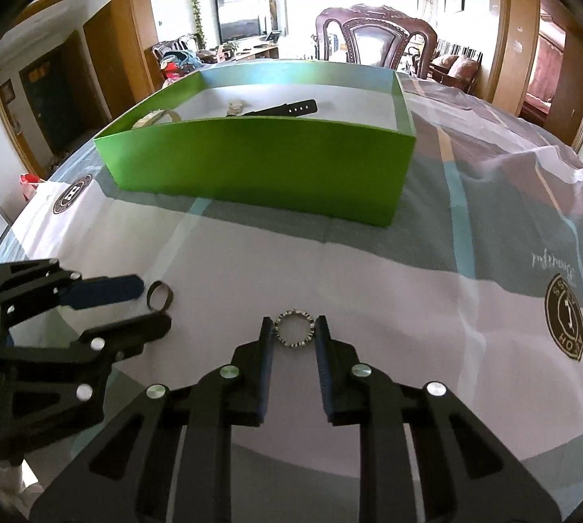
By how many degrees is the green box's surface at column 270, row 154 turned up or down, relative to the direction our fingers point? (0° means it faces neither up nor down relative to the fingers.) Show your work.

Normal (right, down, forward): x=-0.28, y=0.81, z=-0.51
Fingers: x=0.01, y=-0.26, z=0.97
Result: 43° down

